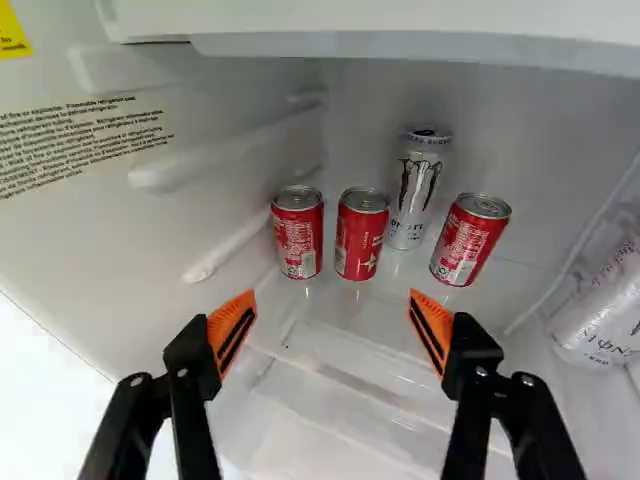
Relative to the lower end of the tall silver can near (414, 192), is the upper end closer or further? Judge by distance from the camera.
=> Closer
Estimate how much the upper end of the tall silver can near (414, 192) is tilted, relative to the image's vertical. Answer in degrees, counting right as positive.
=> 13
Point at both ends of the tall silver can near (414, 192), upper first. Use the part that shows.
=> (428, 125) and (401, 249)
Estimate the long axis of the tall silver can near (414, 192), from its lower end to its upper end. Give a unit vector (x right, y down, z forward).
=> [-0.04, -0.81, -0.59]
